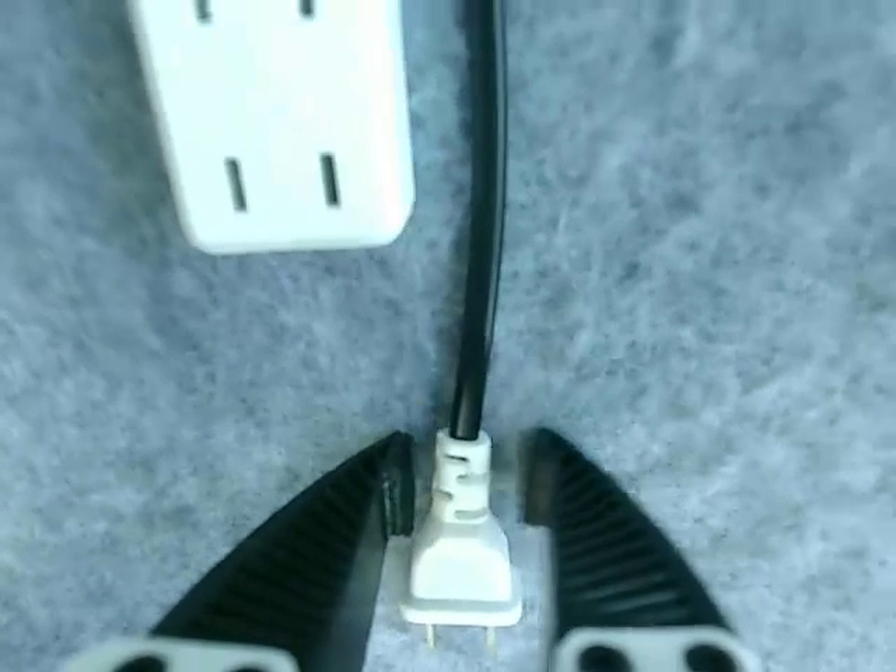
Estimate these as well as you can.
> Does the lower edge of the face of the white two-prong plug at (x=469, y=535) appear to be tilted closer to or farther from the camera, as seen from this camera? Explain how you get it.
Normal (right, down, forward): [-0.08, 0.34, -0.94]
Result: farther from the camera
